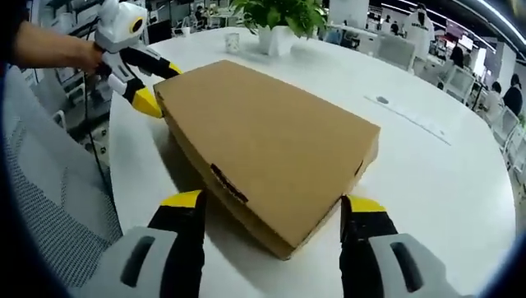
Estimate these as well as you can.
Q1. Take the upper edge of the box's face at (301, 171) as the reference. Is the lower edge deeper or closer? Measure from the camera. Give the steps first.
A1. Normal (right, down, forward): (-0.11, -0.67, -0.73)
Result: closer

